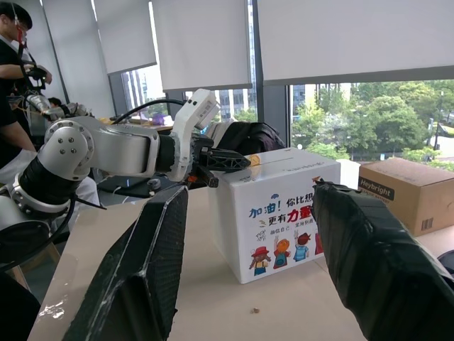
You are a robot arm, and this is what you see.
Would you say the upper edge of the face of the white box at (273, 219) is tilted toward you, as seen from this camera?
Yes.
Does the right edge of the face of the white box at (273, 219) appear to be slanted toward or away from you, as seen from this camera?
Away from me.
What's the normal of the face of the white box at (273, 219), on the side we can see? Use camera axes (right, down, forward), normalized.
(0.37, 0.29, -0.88)
